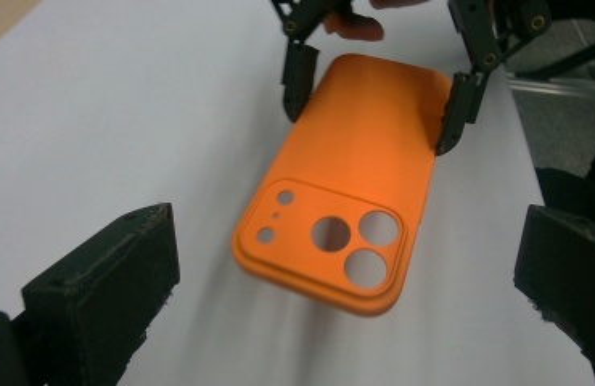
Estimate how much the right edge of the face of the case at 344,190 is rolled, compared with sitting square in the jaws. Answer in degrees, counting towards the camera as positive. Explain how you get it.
Normal (right, down, forward): [-0.04, -0.56, -0.83]
Line between the fingertips: [1.00, 0.00, -0.05]
Result: 0
